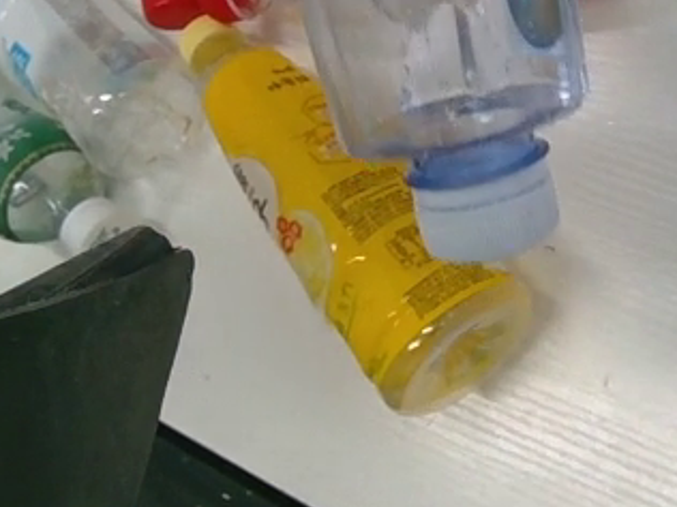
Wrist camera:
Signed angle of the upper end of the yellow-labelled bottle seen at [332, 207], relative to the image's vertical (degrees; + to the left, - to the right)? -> 37
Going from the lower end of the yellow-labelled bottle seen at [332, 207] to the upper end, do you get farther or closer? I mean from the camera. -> Farther
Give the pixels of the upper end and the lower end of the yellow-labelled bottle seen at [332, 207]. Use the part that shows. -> [194, 22] and [469, 390]
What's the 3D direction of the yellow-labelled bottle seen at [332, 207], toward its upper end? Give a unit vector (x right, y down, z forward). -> x=-0.49, y=-0.67, z=0.56
